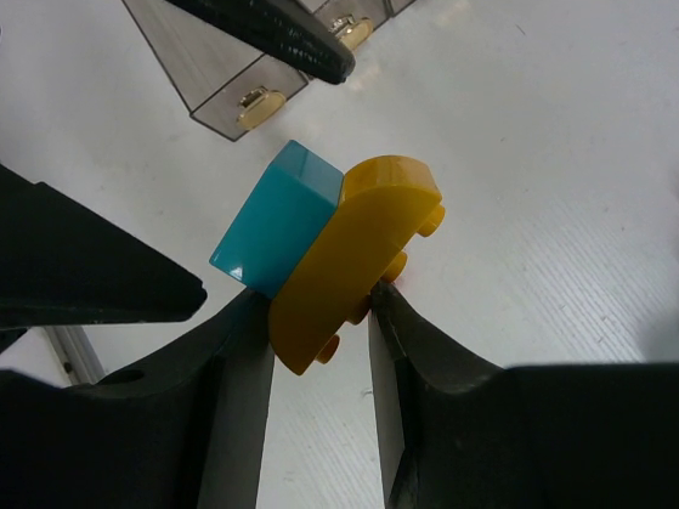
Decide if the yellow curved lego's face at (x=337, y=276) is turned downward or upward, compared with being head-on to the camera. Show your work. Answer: Normal (right, down, forward): x=-0.01, y=0.44, z=-0.90
Result: downward
